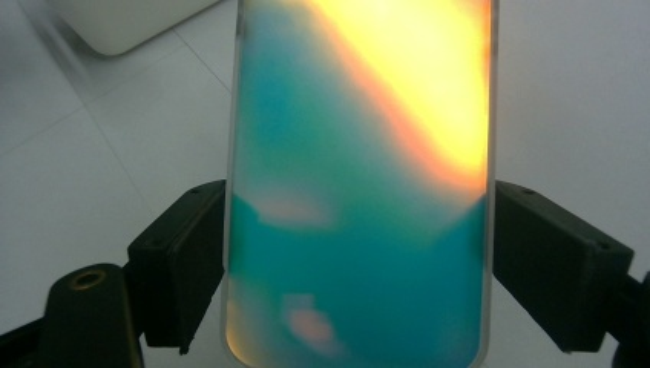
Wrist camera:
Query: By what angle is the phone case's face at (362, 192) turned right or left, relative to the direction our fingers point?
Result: Left by 2°
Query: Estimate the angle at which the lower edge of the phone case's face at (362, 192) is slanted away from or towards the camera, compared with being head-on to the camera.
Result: 0°
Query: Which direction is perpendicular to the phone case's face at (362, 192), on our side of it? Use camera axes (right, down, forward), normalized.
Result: [-0.02, -0.03, -1.00]
